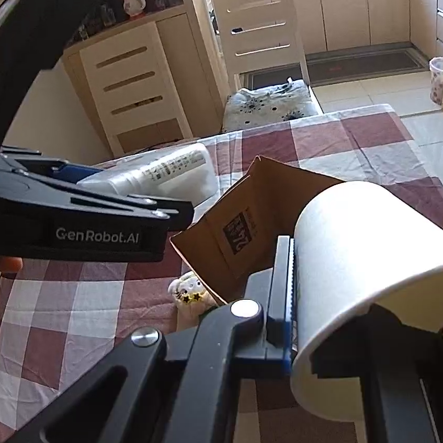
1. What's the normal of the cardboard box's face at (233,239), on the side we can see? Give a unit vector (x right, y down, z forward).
(0.62, 0.46, -0.63)
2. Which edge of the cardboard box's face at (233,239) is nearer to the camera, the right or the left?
Left.
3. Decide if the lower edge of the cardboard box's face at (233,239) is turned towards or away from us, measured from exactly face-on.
Away.
